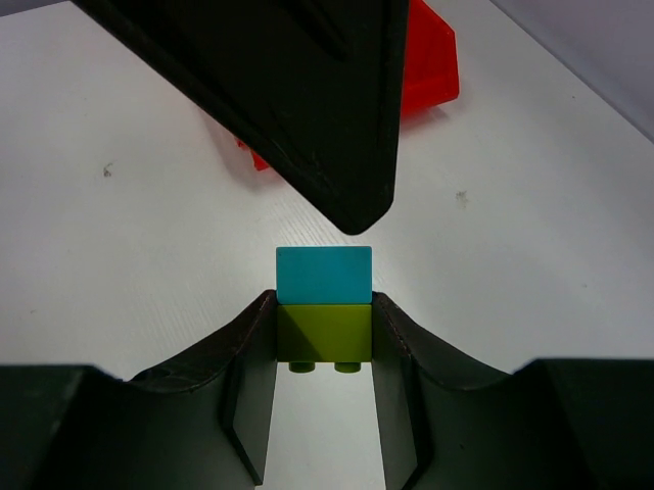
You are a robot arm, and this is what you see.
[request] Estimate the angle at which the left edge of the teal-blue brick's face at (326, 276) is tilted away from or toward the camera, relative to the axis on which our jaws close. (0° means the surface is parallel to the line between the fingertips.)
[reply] 1 degree toward
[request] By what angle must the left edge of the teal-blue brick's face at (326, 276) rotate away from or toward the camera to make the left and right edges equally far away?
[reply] 0 degrees
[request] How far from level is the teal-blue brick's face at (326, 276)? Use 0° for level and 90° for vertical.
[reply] 22 degrees
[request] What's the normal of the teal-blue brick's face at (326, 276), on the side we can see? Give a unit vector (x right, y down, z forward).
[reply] (0.00, -0.10, -1.00)
